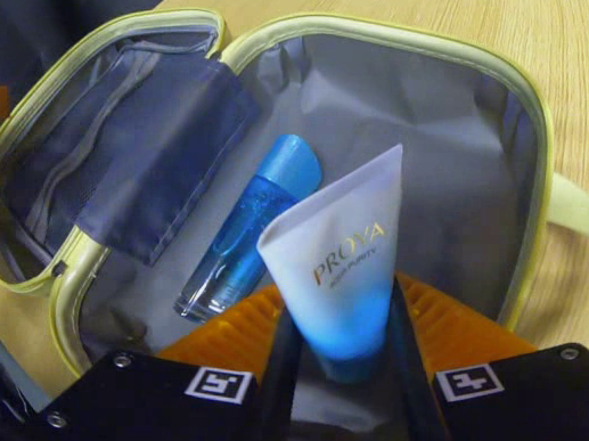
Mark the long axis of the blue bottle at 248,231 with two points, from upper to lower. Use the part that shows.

303,138 and 195,322

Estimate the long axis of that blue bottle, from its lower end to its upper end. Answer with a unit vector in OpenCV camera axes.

[0.44, -0.89, 0.09]

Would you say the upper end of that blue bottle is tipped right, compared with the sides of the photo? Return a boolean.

True

